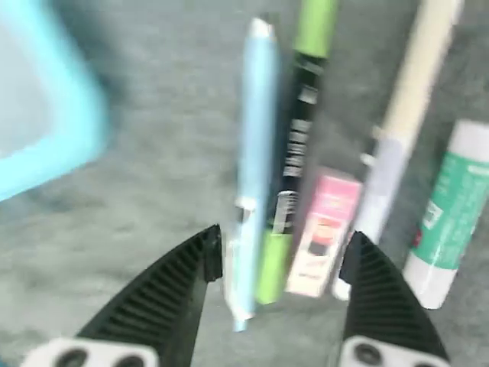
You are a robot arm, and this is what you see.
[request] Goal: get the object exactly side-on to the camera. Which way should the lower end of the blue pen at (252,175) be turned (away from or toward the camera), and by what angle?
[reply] turn it toward the camera by 23 degrees
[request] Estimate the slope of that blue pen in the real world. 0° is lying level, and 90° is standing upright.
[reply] 0 degrees
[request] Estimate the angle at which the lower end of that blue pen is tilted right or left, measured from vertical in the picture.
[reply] left by 5 degrees
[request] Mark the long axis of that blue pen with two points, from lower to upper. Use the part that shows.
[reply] (237,330) and (267,16)
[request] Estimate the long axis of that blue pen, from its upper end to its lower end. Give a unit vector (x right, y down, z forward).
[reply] (-0.08, 0.93, 0.35)
